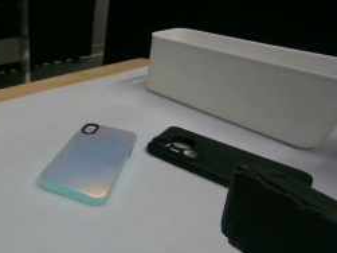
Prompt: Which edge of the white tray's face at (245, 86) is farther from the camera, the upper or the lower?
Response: lower

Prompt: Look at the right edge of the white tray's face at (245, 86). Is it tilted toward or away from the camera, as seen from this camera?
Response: toward

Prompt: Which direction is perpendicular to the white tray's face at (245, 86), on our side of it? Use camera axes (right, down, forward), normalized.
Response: x=-0.56, y=0.31, z=-0.77

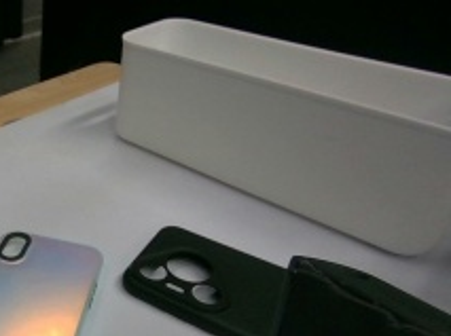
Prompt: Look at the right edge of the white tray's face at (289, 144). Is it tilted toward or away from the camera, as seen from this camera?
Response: toward

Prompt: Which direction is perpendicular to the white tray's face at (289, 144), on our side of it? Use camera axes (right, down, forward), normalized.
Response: x=-0.45, y=0.38, z=-0.81

